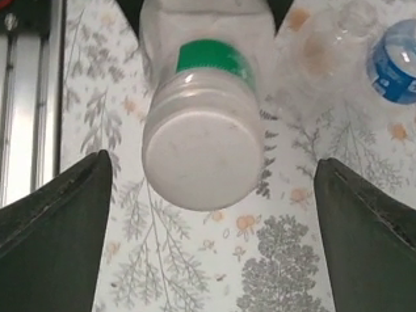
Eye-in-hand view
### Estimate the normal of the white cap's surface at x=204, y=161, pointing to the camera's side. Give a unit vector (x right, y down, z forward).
[0.00, 0.52, -0.85]

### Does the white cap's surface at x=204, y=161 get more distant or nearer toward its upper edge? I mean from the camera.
nearer

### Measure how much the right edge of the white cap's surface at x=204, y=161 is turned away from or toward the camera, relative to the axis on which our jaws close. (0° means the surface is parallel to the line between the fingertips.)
1° away from the camera

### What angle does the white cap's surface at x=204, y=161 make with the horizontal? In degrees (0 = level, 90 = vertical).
49°

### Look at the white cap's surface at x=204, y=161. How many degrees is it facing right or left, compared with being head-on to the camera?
1° left

